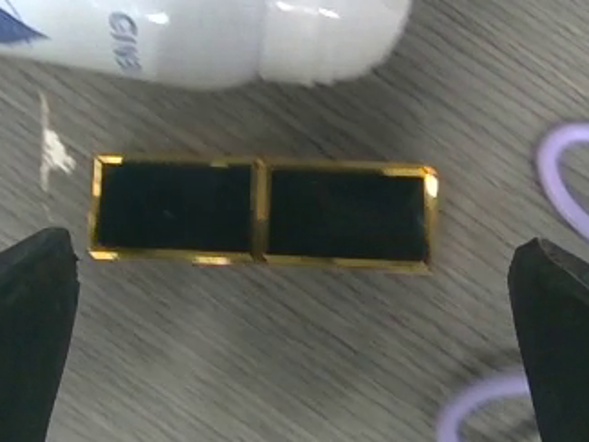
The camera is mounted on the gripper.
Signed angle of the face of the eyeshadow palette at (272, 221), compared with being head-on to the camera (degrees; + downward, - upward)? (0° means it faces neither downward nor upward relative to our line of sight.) 3
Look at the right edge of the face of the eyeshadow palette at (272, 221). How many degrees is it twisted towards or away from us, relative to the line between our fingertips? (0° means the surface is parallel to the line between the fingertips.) Towards us by 1°.
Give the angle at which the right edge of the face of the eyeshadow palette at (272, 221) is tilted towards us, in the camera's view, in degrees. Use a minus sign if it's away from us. 4
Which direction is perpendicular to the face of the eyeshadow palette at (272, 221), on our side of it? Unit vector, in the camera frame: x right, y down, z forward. (-0.03, 0.05, -1.00)
